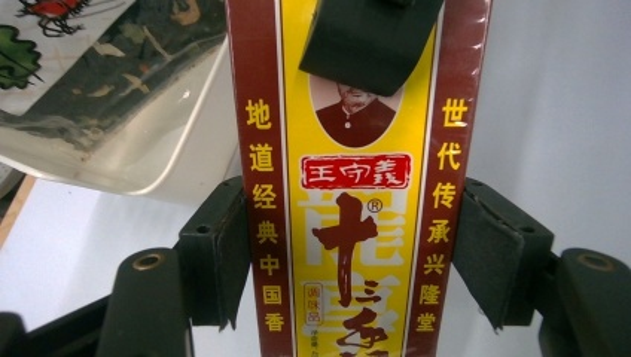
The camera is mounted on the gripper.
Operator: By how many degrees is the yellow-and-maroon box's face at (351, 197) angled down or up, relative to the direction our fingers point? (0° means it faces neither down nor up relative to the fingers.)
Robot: 0°
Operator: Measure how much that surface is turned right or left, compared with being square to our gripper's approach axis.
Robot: 0°
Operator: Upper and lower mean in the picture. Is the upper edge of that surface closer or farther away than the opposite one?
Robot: Closer
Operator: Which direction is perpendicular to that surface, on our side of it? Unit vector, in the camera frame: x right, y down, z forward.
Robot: [0.00, 0.31, -0.95]
